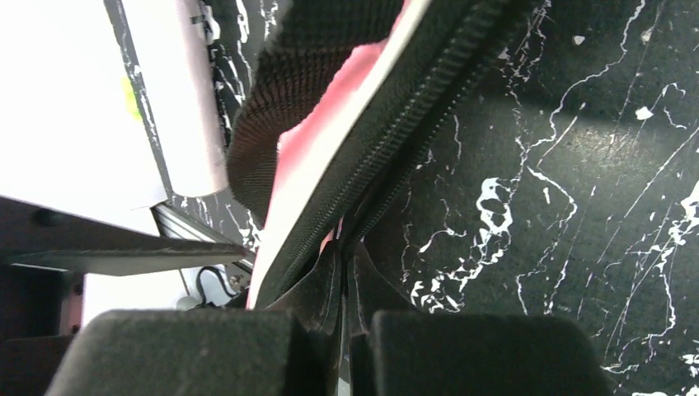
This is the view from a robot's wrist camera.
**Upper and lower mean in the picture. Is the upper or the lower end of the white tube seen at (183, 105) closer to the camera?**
the upper end

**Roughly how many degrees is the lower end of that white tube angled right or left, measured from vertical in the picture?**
right by 14 deg

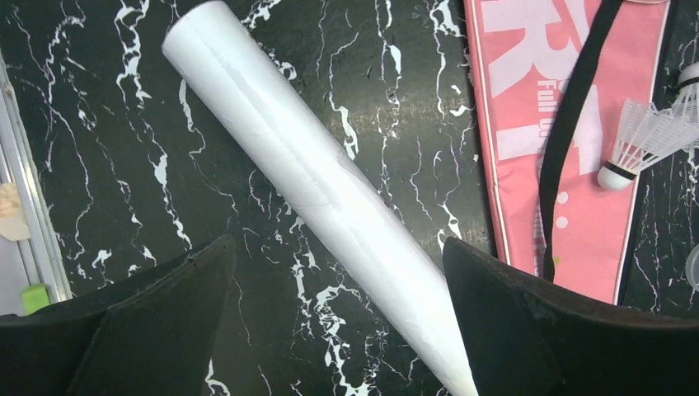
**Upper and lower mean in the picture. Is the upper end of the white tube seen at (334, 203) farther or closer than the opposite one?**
closer

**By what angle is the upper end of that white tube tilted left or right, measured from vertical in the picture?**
left by 39 deg

